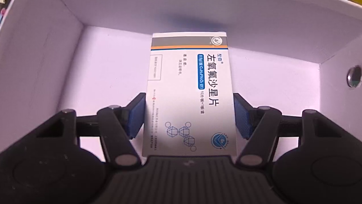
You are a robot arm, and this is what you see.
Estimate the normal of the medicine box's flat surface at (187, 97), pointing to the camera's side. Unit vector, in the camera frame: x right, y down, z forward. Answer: x=-0.07, y=-0.30, z=-0.95
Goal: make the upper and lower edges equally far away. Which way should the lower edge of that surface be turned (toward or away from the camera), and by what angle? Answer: turn it 19 deg away from the camera
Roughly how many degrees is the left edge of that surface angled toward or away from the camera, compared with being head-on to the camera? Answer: 2 deg away
